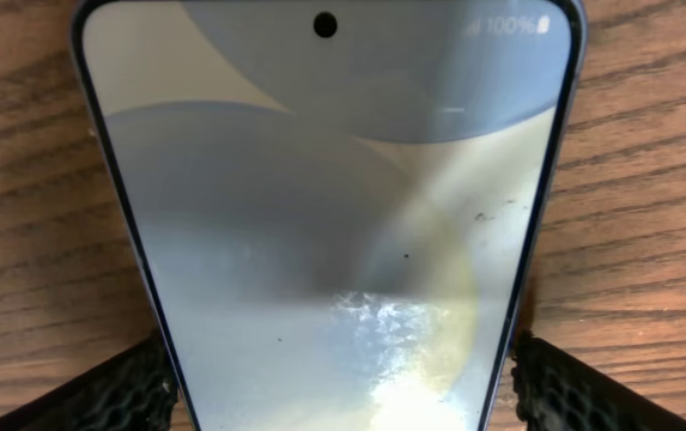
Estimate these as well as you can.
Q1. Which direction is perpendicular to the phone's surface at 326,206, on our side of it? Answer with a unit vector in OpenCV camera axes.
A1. x=0.01, y=0.46, z=-0.89

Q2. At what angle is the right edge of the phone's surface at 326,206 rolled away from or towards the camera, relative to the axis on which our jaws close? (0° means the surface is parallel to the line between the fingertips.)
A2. 2 degrees away.

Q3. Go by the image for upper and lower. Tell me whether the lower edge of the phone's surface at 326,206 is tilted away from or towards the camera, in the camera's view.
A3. Away.

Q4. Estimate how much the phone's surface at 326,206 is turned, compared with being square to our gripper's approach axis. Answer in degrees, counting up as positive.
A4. -1

